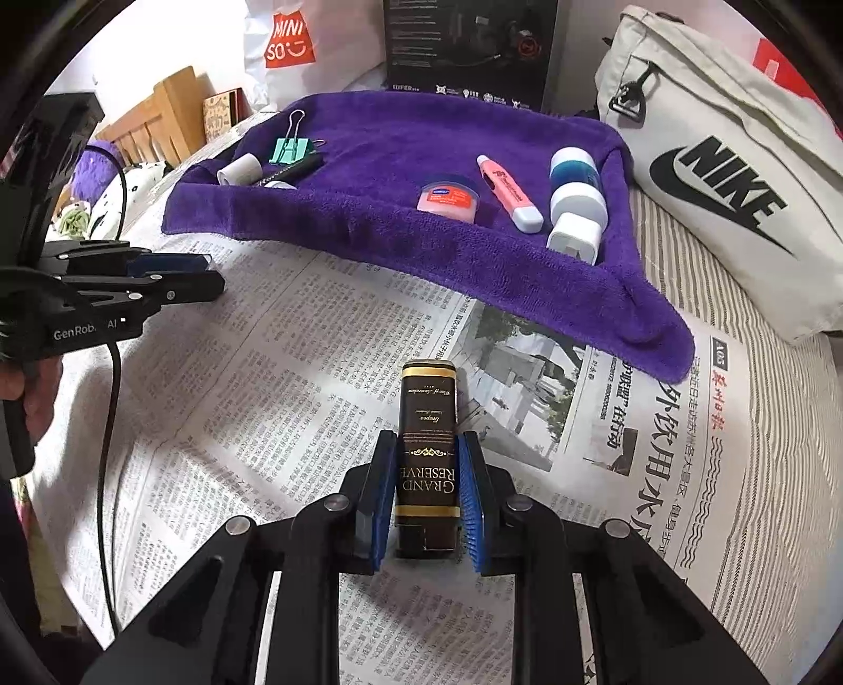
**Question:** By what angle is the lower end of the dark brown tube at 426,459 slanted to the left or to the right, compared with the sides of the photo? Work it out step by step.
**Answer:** Ends: lower 426,558; upper 427,360
Result: 0 degrees.

